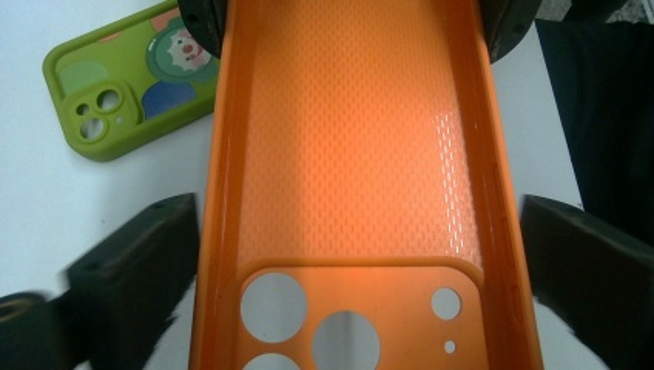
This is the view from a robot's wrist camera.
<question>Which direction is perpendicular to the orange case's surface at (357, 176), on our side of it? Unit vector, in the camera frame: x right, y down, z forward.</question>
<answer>(-0.01, -0.30, -0.95)</answer>
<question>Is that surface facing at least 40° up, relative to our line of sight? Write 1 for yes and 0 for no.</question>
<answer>0</answer>
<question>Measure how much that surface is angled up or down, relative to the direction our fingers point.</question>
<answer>35° up.</answer>
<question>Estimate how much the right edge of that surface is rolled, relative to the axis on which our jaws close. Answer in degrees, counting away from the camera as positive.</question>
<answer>-1</answer>
